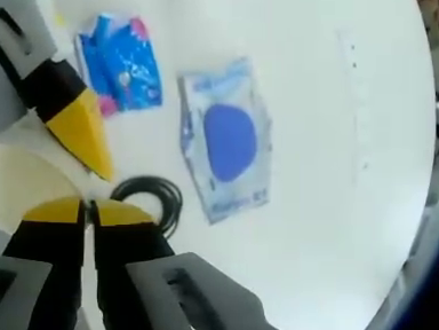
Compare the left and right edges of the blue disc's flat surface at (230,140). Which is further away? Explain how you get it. Normal (right, down, forward): (0.22, 0.27, -0.94)
Result: right
